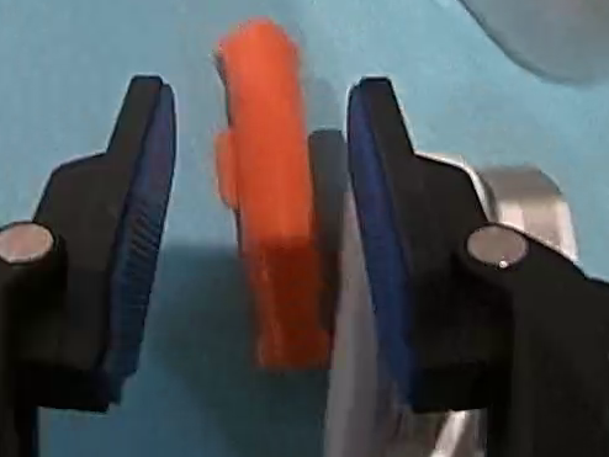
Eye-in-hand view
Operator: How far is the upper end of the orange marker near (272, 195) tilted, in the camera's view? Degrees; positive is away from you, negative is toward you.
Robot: 14
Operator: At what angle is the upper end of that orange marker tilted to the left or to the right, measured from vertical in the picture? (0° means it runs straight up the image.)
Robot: left by 6 degrees
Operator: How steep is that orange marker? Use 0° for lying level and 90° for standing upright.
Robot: 4 degrees
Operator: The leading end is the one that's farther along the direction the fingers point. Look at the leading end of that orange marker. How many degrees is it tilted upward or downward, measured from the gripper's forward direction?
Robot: up by 40 degrees
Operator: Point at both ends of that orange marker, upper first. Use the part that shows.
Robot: (253, 19) and (292, 370)
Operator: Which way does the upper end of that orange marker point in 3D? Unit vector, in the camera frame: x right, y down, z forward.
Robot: [-0.12, -0.98, 0.18]
